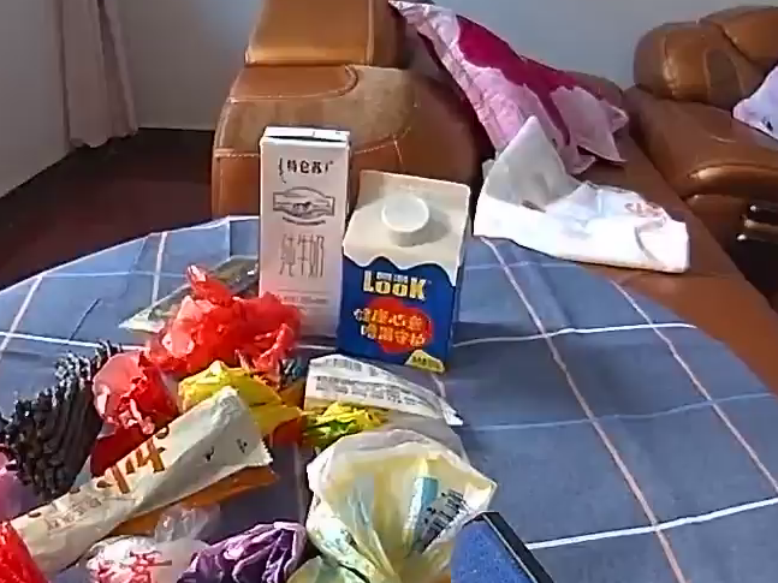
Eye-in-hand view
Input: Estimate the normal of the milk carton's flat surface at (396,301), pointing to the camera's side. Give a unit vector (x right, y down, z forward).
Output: (-0.18, 0.40, -0.90)
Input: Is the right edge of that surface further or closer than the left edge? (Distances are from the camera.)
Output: closer
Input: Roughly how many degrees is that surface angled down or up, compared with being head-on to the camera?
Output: down by 24°
